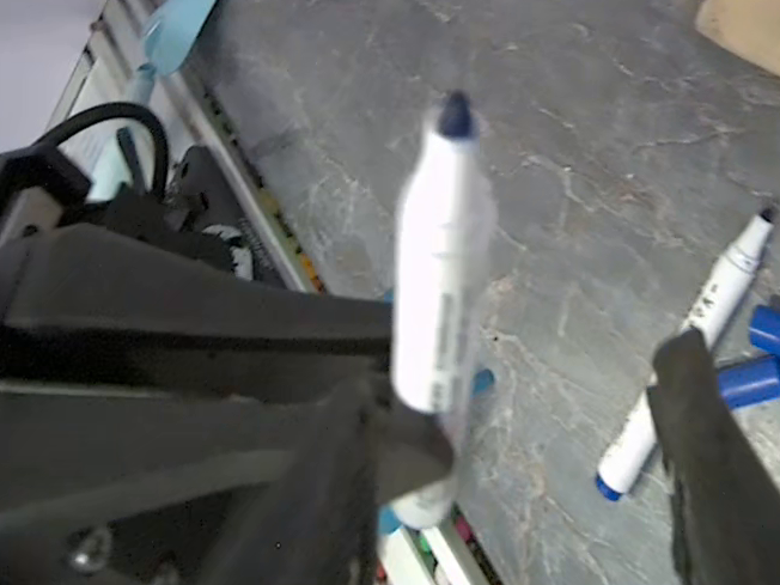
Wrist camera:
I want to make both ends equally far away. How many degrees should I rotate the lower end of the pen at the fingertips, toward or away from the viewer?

turn it toward the viewer by 56°

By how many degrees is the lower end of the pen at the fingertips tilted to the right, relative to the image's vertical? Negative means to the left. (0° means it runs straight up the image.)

-4

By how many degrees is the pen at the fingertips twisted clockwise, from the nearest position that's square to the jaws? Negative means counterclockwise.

6

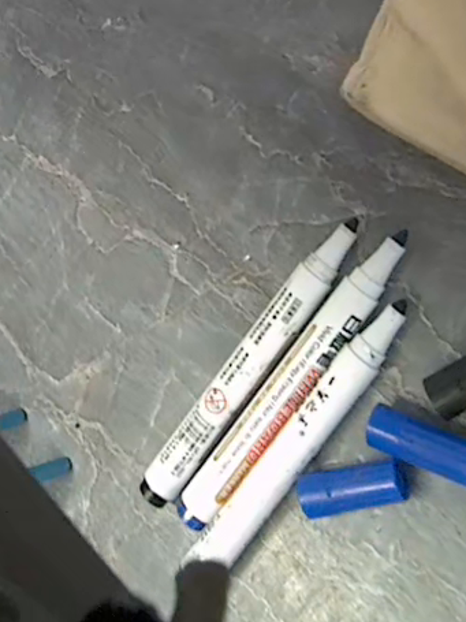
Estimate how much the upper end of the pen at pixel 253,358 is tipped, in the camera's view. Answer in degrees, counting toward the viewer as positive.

13

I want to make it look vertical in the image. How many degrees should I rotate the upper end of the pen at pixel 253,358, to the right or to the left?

turn it to the left by 37°

